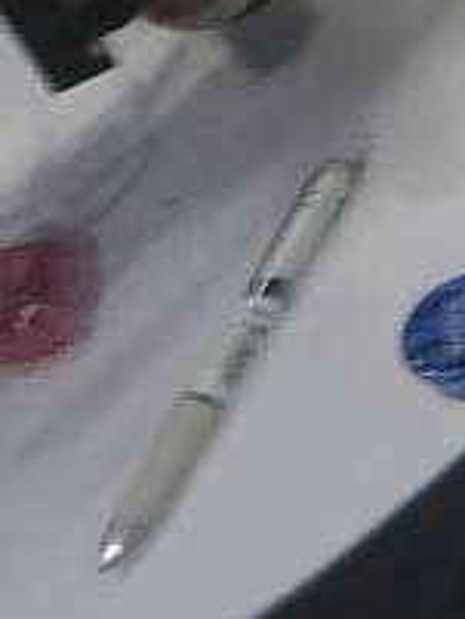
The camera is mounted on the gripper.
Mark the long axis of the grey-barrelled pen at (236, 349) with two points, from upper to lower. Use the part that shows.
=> (357, 147) and (105, 573)
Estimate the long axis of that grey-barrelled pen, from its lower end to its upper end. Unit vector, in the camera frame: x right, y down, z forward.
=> x=0.46, y=-0.88, z=0.11
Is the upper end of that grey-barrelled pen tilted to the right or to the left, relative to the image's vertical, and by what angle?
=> 31 degrees to the right.
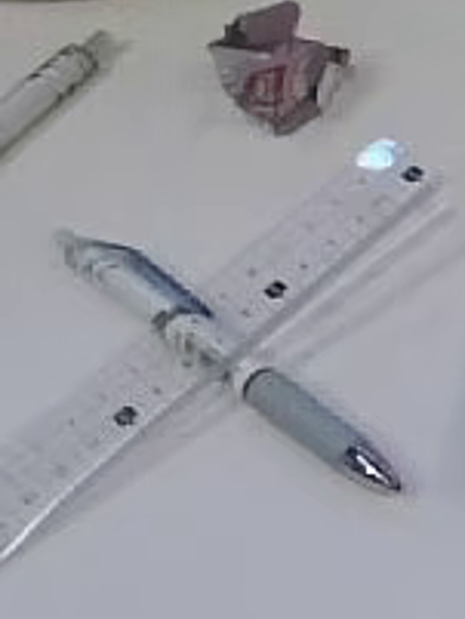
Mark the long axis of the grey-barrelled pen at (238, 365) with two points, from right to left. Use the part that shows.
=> (397, 492) and (66, 226)
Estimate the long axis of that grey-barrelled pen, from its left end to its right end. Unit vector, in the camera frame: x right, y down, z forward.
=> x=0.53, y=0.46, z=-0.71
